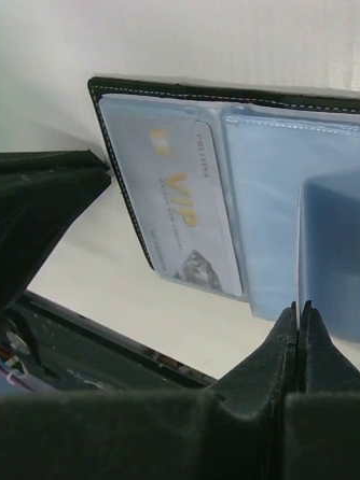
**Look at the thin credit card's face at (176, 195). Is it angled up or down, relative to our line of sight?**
down

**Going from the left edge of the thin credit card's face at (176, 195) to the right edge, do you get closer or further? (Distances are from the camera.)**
closer

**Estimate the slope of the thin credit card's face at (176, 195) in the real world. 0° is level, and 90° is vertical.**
1°

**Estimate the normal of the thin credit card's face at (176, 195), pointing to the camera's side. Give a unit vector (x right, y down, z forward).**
(-0.64, 0.50, -0.58)

